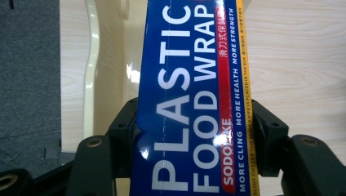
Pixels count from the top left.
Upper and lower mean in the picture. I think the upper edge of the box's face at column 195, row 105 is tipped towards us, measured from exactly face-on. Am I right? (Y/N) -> N
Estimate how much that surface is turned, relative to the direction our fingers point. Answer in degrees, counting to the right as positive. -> -1
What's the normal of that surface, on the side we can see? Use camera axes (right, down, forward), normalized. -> (-0.01, -0.27, -0.96)
